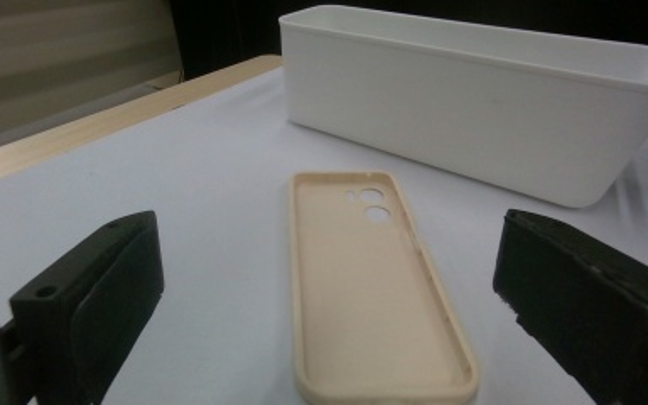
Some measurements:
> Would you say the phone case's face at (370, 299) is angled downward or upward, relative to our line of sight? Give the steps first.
Normal (right, down, forward): (0.07, -0.79, -0.62)
Result: Up
